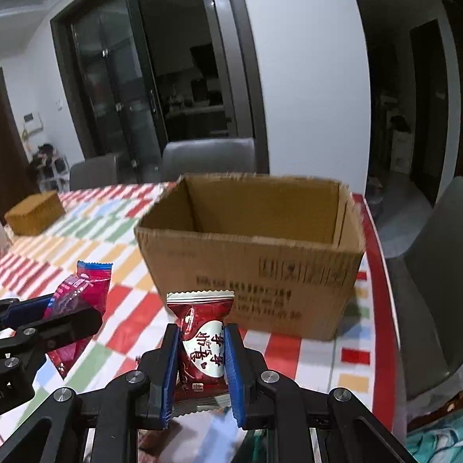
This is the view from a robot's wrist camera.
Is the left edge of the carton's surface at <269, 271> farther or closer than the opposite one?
farther

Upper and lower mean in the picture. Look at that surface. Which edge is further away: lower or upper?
lower

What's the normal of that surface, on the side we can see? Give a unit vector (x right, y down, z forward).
x=-0.27, y=0.58, z=-0.77

